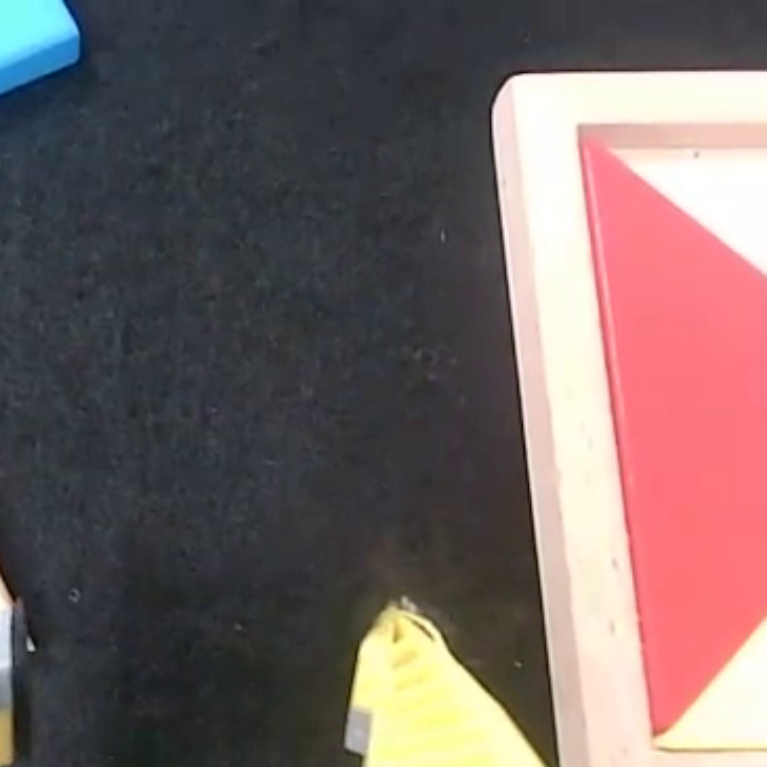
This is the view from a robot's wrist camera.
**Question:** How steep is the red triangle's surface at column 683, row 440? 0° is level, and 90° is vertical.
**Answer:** 1°

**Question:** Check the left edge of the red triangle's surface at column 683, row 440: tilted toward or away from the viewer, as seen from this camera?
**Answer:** toward the viewer

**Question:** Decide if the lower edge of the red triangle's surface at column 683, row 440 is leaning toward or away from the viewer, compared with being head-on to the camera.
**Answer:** toward the viewer

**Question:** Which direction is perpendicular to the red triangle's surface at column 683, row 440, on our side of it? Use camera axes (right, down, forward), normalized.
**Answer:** [0.27, -0.30, -0.91]

